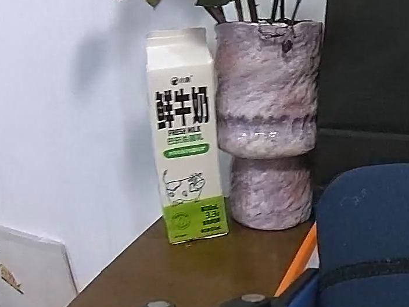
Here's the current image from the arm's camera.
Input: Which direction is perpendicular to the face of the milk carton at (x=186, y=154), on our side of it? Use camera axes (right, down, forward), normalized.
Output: [0.15, 0.25, -0.96]
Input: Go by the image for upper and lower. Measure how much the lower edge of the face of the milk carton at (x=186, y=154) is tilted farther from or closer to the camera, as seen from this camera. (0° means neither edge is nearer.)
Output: 15 degrees farther from the camera
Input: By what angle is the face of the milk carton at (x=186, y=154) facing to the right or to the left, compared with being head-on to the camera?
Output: 6 degrees to the right
